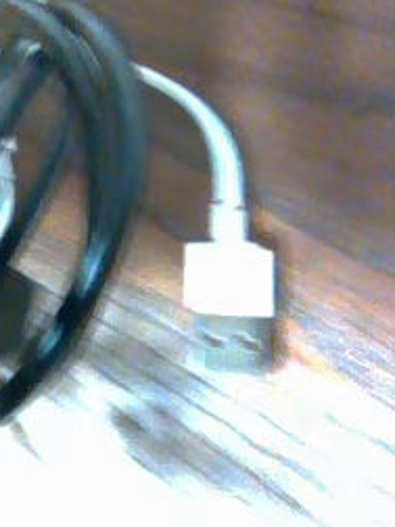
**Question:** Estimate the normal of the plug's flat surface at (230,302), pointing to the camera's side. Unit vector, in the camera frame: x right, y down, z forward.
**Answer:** x=-0.31, y=-0.04, z=-0.95

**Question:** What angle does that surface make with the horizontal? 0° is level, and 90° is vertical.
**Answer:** 0°.

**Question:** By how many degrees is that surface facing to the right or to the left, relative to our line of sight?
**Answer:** Left by 16°.

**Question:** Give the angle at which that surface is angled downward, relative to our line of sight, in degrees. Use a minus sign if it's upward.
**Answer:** 0

